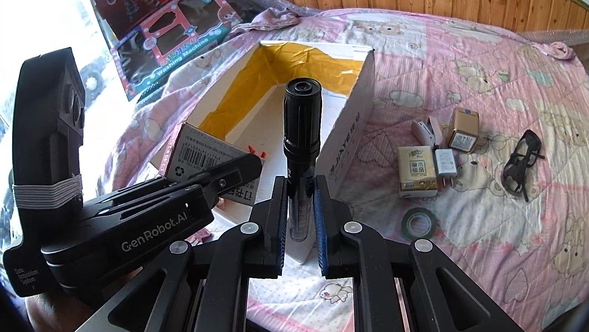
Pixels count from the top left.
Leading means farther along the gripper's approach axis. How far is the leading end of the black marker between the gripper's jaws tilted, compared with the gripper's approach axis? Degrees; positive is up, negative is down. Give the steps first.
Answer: Ends: lower (298, 242); upper (302, 77)
Axis, upper to lower (right, down, forward): [0.00, 0.67, 0.74]
Fingers: [0.01, -0.43, 0.90]
Result: -68
